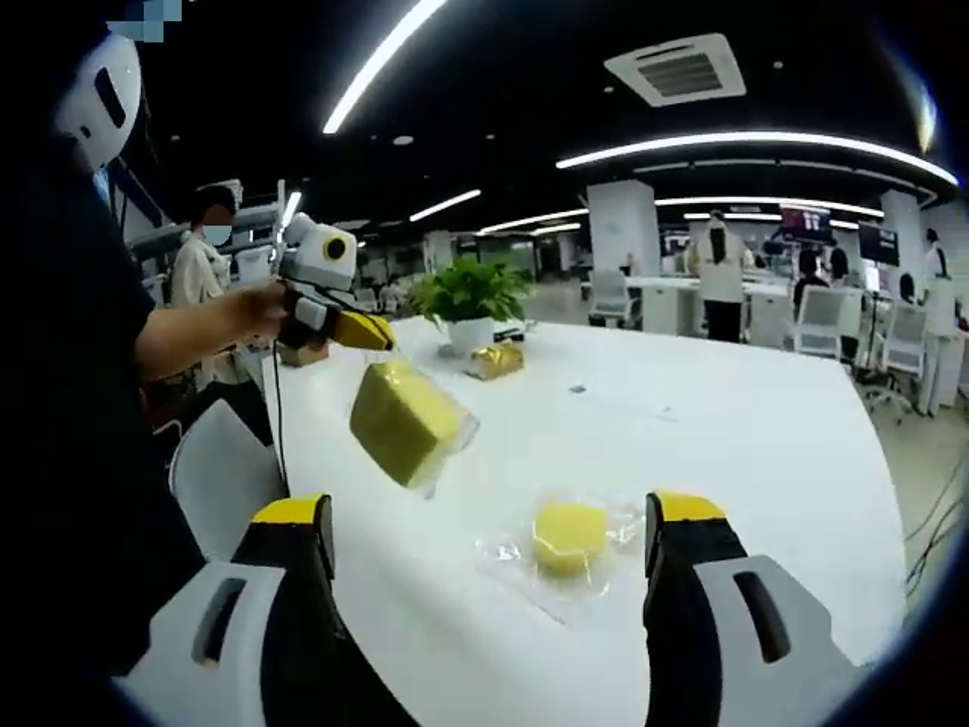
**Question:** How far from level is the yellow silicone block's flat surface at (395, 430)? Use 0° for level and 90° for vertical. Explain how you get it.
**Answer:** Normal (right, down, forward): [-0.49, -0.02, -0.87]
Up: [-0.13, -0.95, -0.29]
Result: 70°

